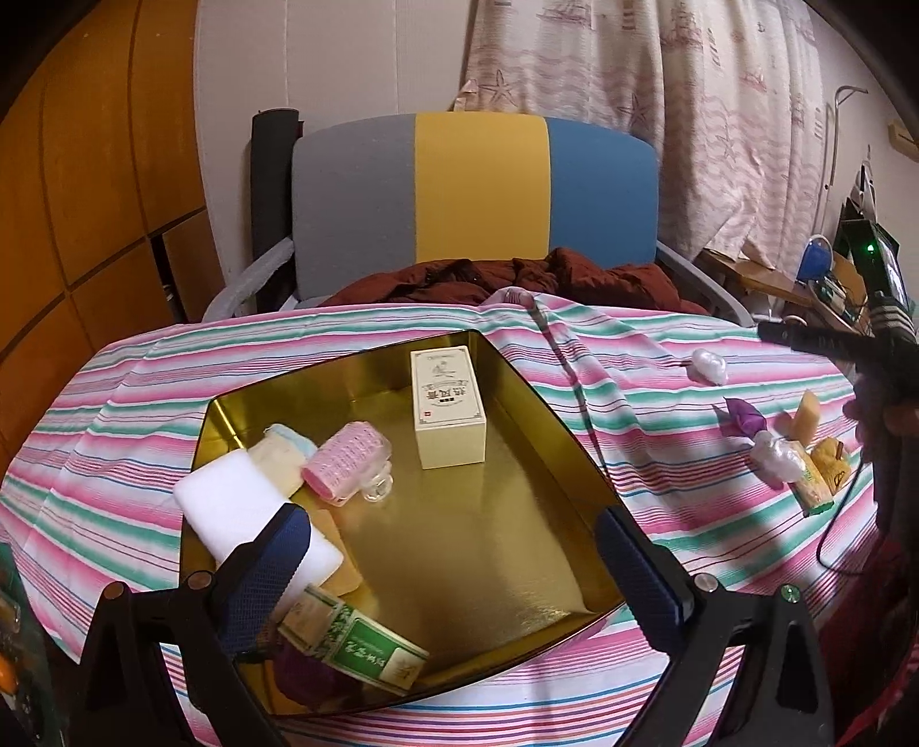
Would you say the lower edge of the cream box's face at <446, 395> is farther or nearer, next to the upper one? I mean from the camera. nearer
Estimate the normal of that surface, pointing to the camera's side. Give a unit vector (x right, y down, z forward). [-0.03, -0.77, -0.64]
